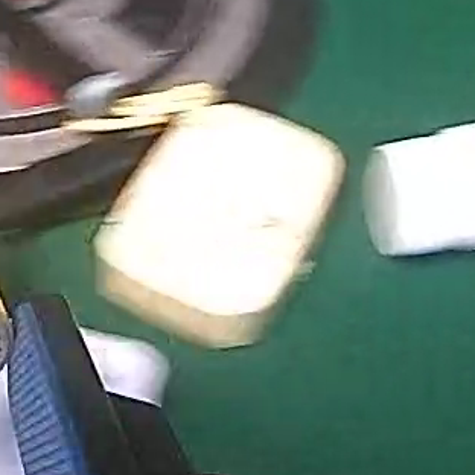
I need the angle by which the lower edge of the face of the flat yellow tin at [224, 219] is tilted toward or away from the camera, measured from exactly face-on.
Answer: toward by 36 degrees
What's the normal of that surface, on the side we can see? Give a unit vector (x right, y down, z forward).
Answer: x=0.10, y=-0.57, z=-0.81
